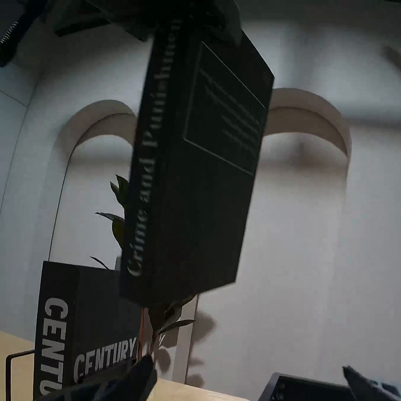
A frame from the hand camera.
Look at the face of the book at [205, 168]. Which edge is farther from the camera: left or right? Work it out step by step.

Normal (right, down, forward): (0.81, 0.14, -0.57)
Result: right

